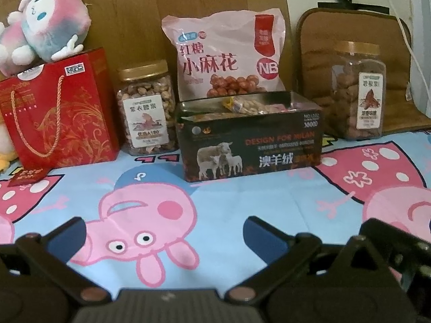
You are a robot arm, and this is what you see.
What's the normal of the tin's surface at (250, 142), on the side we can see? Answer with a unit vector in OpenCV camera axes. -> x=0.10, y=0.44, z=-0.89
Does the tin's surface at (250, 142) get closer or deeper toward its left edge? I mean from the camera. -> closer
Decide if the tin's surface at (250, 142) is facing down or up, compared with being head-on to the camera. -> down
